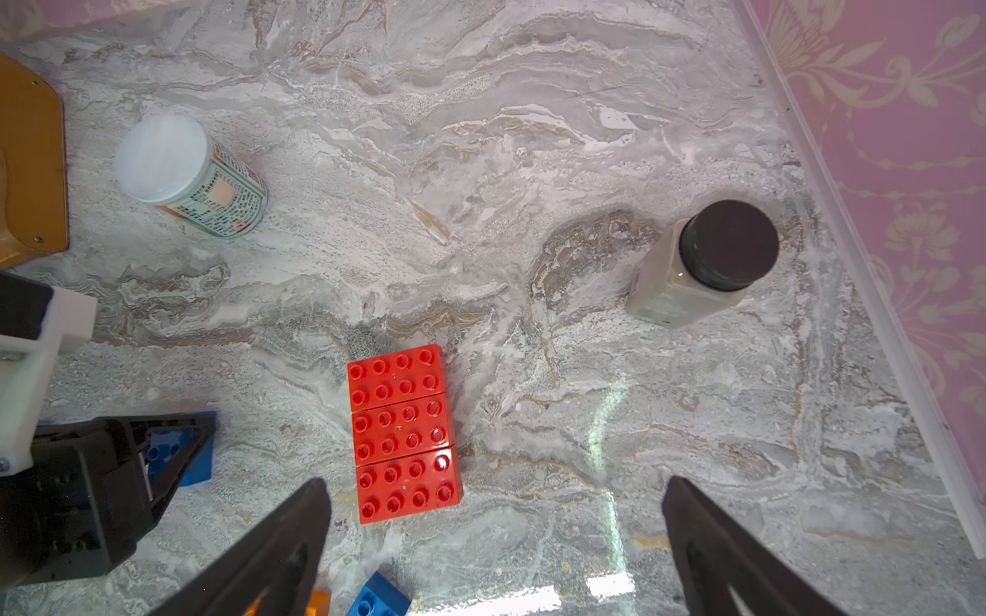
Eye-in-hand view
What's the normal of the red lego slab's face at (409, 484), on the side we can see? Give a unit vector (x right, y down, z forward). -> [-0.06, -0.23, -0.97]
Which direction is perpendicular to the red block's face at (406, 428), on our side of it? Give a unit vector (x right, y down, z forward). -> [-0.07, -0.23, -0.97]
